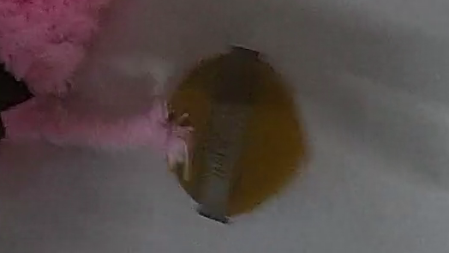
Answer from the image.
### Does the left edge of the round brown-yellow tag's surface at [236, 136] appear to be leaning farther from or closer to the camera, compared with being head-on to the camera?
Farther.

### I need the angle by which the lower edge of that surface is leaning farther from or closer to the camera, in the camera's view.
Farther by 5°.

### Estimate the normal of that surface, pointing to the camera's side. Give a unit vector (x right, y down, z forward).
x=-0.44, y=0.06, z=-0.89

